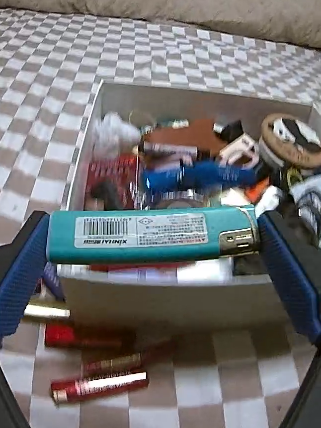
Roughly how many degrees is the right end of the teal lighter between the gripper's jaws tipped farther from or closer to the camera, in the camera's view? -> 5 deg farther
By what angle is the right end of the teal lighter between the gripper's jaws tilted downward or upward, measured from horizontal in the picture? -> 4 deg up
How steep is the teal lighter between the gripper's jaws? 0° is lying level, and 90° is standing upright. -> 6 deg
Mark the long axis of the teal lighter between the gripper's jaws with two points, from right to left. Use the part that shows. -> 258,226 and 45,240
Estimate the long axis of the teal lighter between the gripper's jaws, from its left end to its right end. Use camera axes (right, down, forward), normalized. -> x=0.99, y=-0.06, z=0.11
